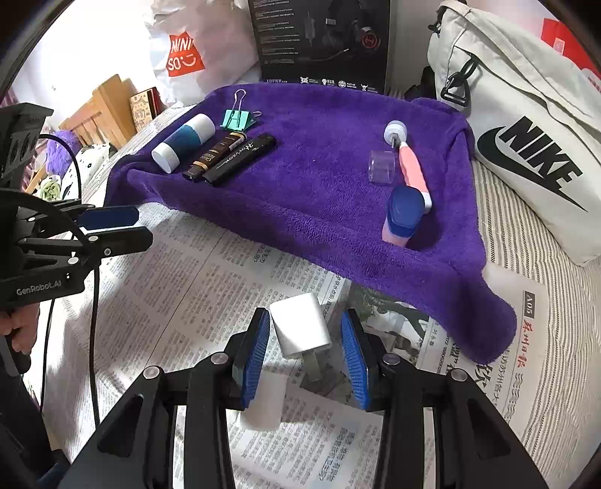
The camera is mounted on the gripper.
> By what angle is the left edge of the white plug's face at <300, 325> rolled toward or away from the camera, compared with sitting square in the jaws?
Away by 6°
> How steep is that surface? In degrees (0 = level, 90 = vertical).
2°
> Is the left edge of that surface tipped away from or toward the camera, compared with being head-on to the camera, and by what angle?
Away by 7°
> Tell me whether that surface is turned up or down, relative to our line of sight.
Up
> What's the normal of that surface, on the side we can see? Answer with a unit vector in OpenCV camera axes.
[-0.12, -0.51, -0.85]
